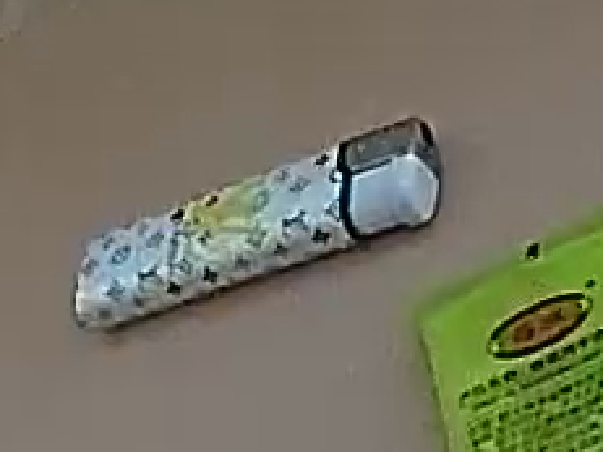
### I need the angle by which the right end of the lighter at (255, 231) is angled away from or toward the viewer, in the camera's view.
33° toward the viewer.

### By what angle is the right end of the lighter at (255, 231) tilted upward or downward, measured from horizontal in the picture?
19° upward.

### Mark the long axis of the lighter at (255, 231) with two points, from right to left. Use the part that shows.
(447, 167) and (65, 300)

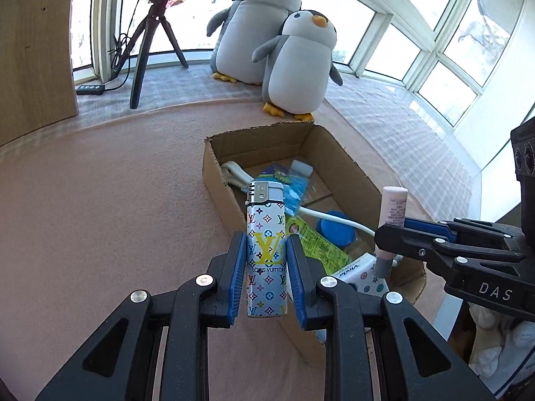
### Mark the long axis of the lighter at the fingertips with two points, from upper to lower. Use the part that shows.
(264, 180) and (268, 317)

